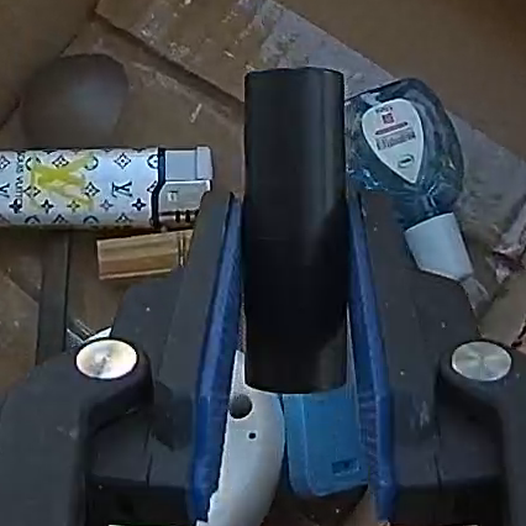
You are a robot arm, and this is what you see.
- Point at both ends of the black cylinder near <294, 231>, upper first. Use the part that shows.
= <296, 68> and <292, 393>
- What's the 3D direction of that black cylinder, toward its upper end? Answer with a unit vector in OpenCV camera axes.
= [0.01, -0.99, -0.11]
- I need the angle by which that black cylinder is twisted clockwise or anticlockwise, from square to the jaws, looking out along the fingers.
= 0 degrees
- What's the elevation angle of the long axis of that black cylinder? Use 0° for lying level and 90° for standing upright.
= 17 degrees
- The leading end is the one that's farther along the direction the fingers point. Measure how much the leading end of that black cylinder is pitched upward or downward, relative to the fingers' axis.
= up by 63 degrees
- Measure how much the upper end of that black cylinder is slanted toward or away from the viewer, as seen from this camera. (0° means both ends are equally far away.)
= toward by 4 degrees
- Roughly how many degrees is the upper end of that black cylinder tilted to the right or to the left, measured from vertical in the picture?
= right by 1 degree
